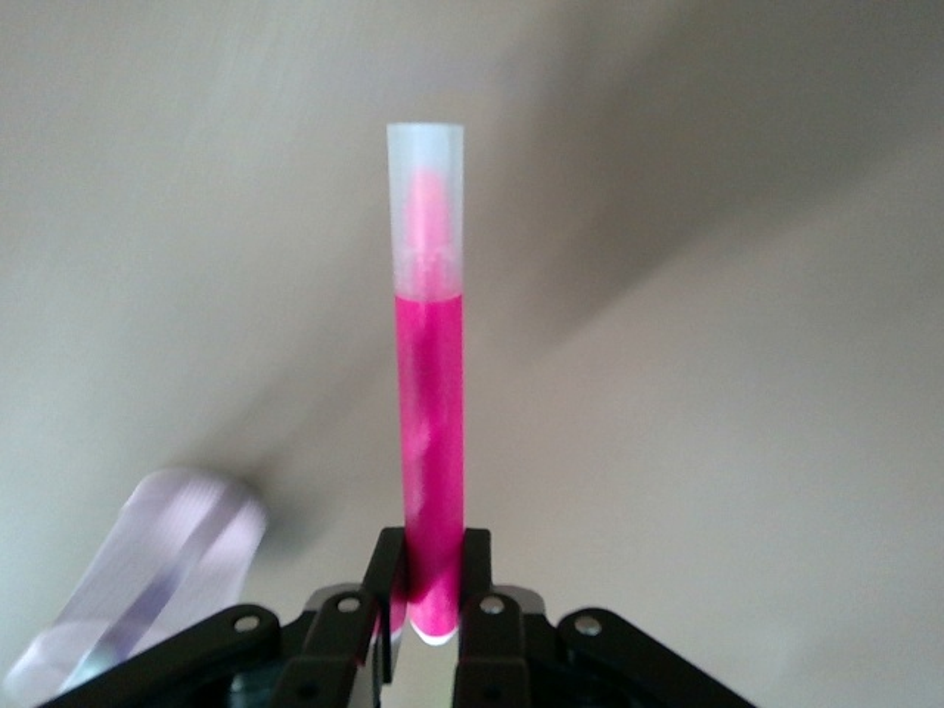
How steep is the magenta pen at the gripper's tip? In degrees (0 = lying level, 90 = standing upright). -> 19°
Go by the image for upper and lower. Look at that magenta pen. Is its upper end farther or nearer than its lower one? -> Nearer
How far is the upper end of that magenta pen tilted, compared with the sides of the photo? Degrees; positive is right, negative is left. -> -1
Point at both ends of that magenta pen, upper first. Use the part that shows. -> (425, 124) and (436, 644)
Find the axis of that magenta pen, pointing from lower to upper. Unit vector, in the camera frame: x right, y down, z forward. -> x=0.00, y=-0.95, z=-0.31
